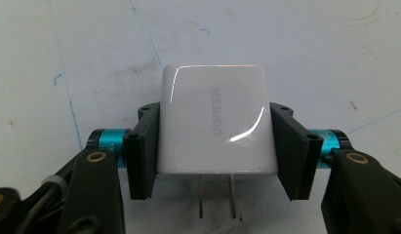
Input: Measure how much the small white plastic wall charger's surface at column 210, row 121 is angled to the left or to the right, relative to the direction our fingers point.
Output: 2 degrees to the left
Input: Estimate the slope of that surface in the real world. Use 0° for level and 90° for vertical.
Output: 2 degrees
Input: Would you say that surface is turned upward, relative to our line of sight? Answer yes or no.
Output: yes
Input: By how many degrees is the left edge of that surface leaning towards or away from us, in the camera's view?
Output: 2 degrees towards us
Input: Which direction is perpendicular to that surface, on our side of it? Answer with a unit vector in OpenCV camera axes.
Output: (0.00, -0.40, -0.92)
